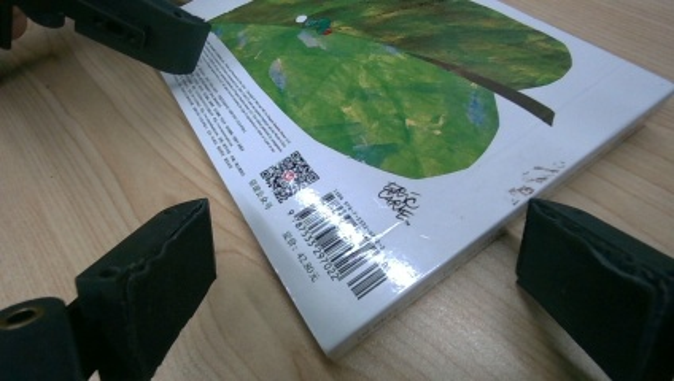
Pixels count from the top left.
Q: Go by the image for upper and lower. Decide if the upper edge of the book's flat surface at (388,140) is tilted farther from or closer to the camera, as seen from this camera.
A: Farther
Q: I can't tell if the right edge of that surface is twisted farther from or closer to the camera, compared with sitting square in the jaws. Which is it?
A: Closer
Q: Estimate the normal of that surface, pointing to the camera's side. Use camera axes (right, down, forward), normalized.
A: x=-0.17, y=-0.50, z=-0.85
